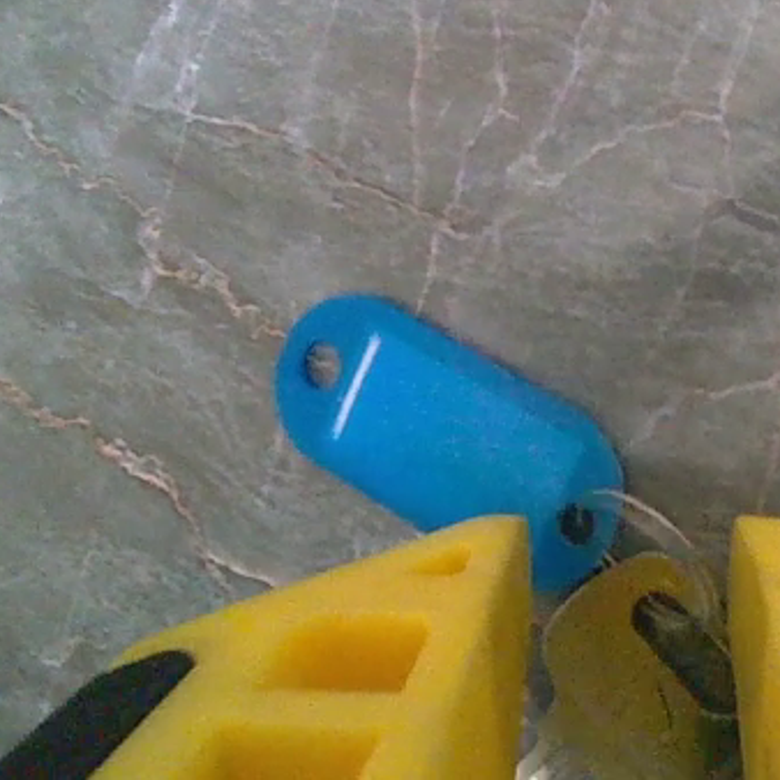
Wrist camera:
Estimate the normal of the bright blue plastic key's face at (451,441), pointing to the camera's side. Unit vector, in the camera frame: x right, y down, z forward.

(-0.57, 0.06, -0.82)

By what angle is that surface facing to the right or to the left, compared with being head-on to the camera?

To the left by 32°.

